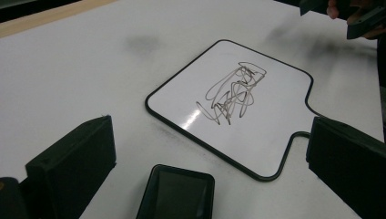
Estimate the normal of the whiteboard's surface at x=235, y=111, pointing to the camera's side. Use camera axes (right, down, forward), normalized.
(0.09, -0.66, -0.74)
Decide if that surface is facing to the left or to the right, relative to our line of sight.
To the right
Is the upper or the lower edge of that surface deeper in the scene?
The upper edge
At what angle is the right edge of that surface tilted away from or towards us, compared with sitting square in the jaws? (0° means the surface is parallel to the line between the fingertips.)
5 degrees away from us
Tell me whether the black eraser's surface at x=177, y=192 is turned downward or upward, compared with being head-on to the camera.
Upward
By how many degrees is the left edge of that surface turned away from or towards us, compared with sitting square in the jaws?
6 degrees towards us
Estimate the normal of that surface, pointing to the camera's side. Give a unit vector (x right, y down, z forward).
(0.11, -0.66, -0.75)
